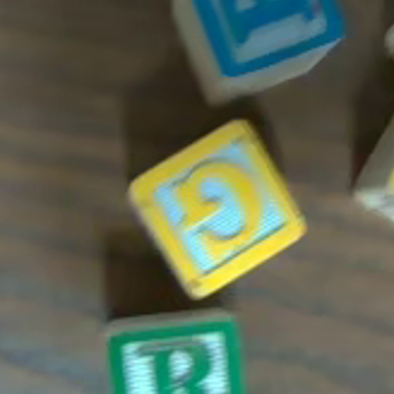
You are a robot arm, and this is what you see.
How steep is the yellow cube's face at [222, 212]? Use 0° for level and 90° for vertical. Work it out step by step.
Normal (right, down, forward): (0.09, -0.08, -0.99)
Up: (0.09, -0.07, -0.99)
Result: 0 degrees
